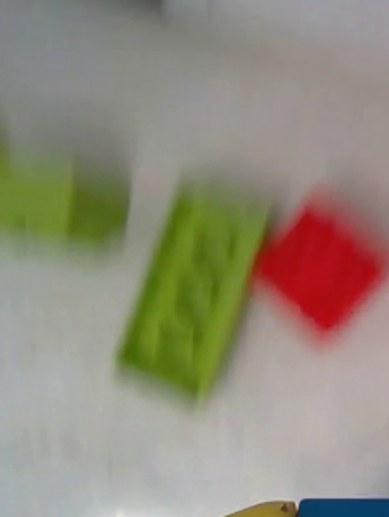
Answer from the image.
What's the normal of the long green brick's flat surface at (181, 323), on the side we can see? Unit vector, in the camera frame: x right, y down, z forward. (-0.45, -0.09, -0.89)
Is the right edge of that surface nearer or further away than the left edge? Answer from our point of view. Nearer.
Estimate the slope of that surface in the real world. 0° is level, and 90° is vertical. 2°.
